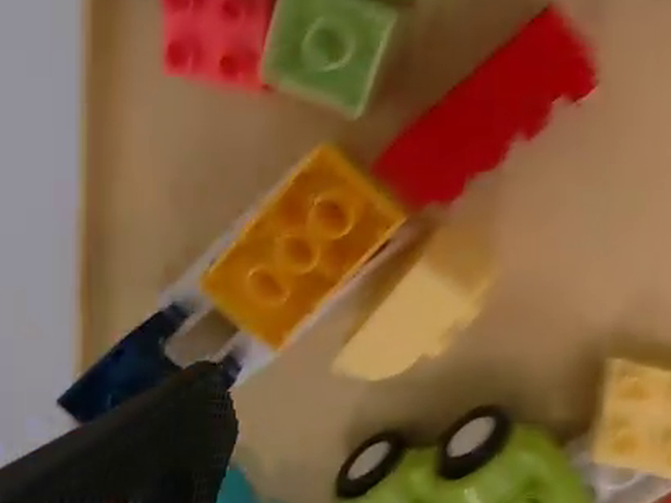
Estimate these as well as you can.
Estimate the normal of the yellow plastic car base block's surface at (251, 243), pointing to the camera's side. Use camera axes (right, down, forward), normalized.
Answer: (-0.33, 0.36, -0.88)
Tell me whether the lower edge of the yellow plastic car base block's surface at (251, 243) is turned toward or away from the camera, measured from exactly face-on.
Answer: away
